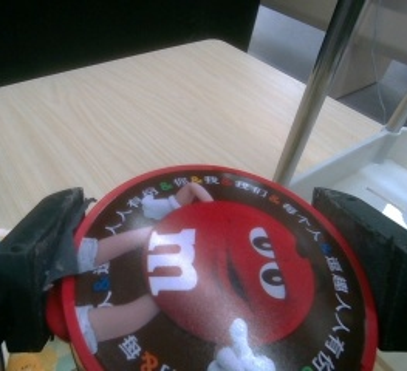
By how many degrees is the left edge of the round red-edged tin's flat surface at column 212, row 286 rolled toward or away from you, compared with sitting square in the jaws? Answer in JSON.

{"direction": "toward", "degrees": 4}

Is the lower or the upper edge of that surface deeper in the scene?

Upper.

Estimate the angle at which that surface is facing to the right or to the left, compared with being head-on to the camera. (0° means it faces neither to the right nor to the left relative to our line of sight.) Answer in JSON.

{"direction": "right", "degrees": 12}

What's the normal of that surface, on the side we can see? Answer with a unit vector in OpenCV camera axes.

x=0.16, y=-0.64, z=-0.75

